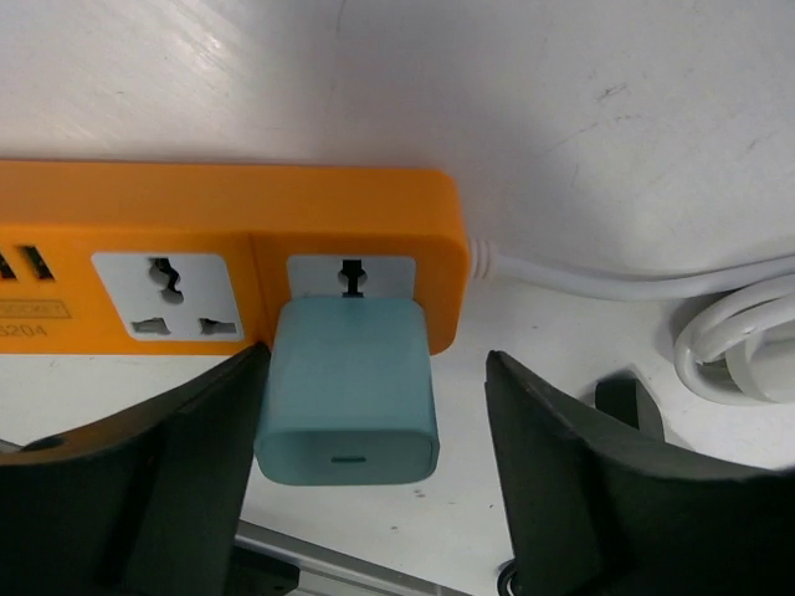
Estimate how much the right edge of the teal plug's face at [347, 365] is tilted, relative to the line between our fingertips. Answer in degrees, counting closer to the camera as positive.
-3
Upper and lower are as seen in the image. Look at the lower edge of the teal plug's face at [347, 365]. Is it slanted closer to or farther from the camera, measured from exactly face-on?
Closer
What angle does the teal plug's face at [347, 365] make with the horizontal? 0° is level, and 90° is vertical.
83°
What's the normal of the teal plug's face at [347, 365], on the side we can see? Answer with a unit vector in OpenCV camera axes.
[0.06, -0.70, -0.71]
